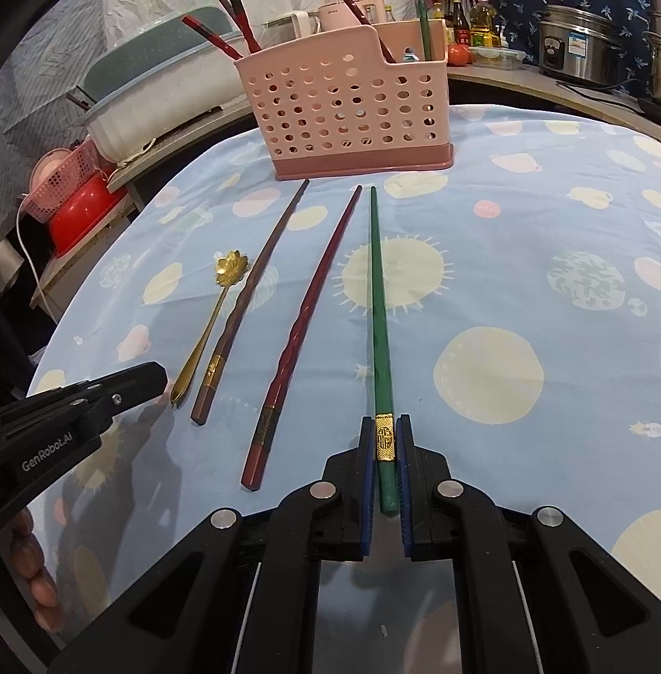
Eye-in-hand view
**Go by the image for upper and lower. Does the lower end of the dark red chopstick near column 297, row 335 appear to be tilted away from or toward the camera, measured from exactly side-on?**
Toward.

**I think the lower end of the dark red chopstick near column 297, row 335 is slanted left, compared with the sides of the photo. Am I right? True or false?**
True.

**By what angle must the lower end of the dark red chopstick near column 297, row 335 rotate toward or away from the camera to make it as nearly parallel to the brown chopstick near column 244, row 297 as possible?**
Turn it toward the camera by 2°.

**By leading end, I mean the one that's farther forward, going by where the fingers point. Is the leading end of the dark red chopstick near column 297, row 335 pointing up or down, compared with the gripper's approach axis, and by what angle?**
Up by 42°.

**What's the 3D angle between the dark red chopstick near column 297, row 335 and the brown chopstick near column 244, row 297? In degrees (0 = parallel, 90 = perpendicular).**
4°.

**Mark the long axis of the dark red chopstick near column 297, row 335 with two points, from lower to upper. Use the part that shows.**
column 248, row 489 and column 360, row 185

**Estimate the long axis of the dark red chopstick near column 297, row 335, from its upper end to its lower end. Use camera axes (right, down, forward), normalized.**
x=-0.25, y=0.81, z=-0.54

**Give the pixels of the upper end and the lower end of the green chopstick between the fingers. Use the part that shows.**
column 373, row 186 and column 389, row 516

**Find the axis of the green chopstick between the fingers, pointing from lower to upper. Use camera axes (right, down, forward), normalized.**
x=0.06, y=-0.76, z=0.64

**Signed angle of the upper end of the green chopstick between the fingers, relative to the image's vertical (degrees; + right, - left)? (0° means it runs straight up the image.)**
-3

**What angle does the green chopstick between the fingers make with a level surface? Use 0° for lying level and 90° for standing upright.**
4°.

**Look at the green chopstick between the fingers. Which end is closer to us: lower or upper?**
Lower.

